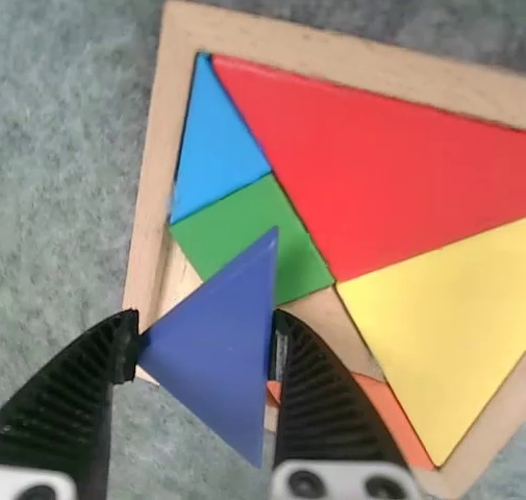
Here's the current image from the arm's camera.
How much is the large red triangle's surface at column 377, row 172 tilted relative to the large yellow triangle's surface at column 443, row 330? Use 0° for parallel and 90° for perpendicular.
2 deg.
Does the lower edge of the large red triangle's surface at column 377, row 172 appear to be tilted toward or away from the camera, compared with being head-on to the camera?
Away.
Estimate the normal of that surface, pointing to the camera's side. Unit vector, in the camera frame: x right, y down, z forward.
x=-0.12, y=0.48, z=-0.87
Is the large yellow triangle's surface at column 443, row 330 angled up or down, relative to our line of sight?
Down.
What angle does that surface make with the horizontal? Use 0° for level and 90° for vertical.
3 deg.
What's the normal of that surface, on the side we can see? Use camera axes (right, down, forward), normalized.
x=-0.15, y=0.46, z=-0.88
